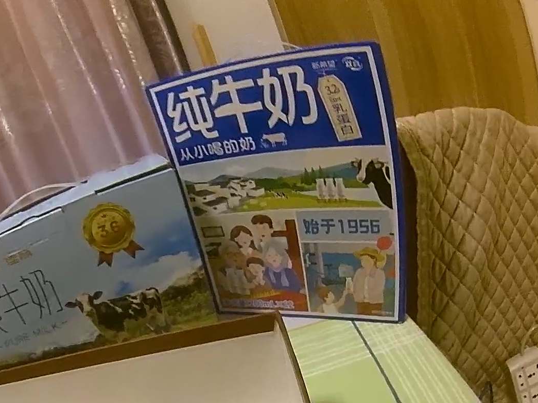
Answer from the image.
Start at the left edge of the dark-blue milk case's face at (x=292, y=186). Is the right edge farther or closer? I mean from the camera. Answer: closer
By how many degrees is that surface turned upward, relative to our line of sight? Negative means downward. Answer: -18
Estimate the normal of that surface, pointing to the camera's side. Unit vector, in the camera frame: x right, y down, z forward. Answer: [-0.25, 0.33, -0.91]
